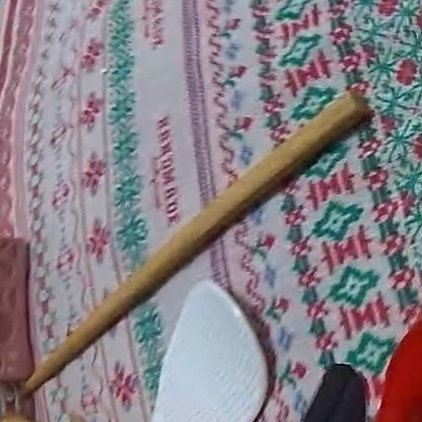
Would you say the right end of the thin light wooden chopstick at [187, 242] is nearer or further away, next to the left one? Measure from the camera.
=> Nearer
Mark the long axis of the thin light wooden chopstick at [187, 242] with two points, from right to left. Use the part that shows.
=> [364, 100] and [25, 395]
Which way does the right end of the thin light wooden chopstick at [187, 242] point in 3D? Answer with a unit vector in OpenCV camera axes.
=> [0.61, -0.50, -0.61]
